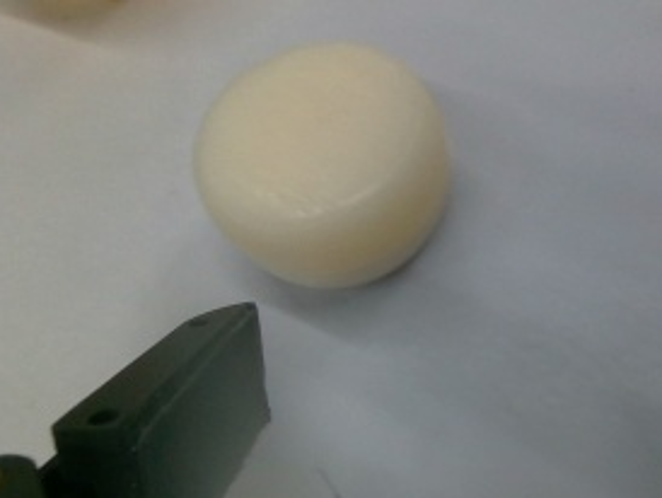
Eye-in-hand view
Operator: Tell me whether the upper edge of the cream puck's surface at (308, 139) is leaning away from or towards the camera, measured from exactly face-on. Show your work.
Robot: Normal (right, down, forward): [-0.26, -0.45, -0.85]
Result: away
